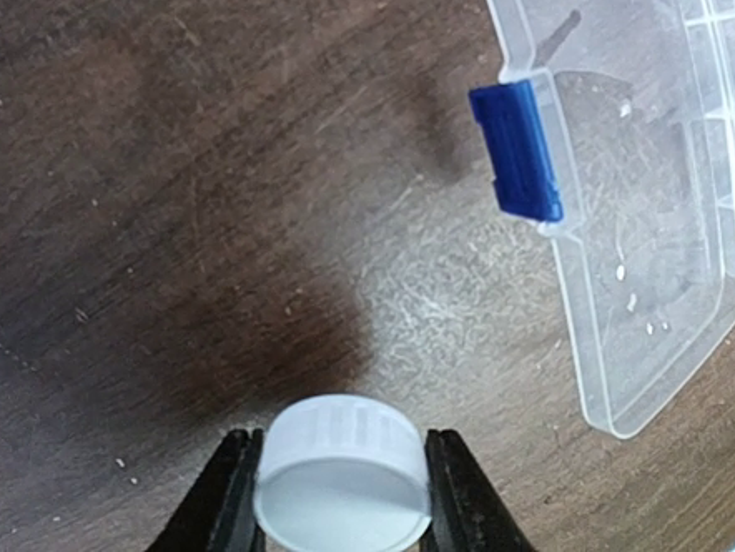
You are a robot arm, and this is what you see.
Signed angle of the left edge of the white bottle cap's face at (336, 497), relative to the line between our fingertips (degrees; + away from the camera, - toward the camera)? 2
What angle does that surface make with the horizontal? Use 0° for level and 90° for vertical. 13°.
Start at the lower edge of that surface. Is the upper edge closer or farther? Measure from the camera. Closer.
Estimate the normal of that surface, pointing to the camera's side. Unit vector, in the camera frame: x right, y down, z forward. (0.01, 0.40, -0.92)
